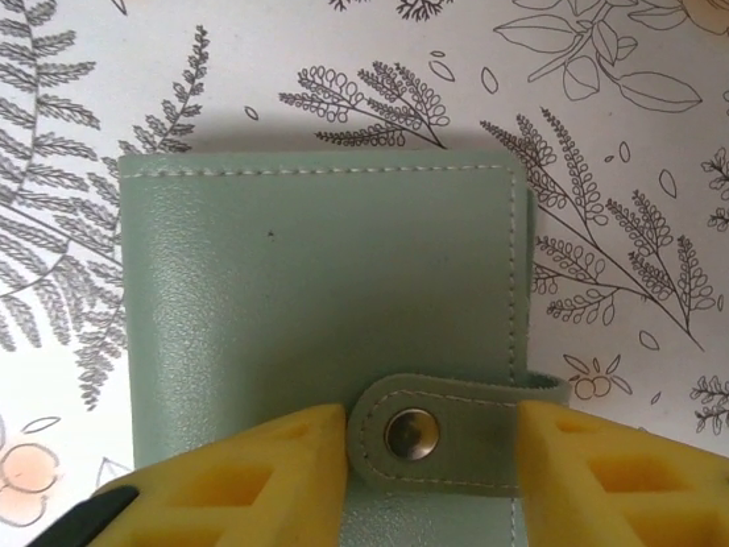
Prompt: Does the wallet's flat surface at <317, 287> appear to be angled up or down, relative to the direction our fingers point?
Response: Up.

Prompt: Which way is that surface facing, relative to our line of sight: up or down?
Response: Down.

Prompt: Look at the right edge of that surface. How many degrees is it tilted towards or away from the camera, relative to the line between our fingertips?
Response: 6 degrees away.

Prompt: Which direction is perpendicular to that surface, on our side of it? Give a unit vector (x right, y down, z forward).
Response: [-0.01, 0.17, -0.98]

